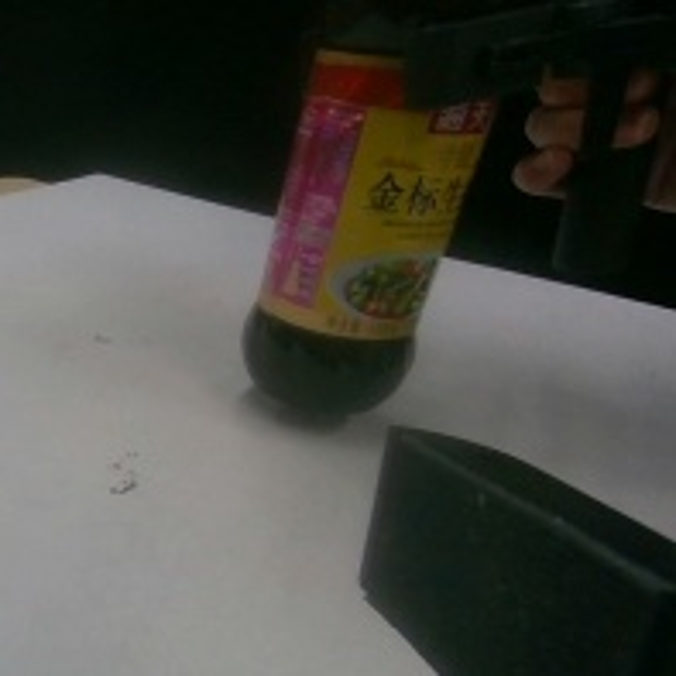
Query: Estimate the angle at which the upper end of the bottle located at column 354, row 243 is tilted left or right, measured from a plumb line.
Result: left by 5°
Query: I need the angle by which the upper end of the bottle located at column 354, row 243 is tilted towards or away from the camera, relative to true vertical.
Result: 0°
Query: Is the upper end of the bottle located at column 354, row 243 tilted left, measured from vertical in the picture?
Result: no
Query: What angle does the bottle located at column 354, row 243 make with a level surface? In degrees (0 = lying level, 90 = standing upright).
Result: 85°
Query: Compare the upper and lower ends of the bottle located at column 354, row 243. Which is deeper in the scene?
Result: the lower end
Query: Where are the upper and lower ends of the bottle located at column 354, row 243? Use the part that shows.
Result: column 403, row 50 and column 312, row 413
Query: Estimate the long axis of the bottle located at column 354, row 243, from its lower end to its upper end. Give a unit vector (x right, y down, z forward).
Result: x=0.20, y=-0.92, z=-0.34
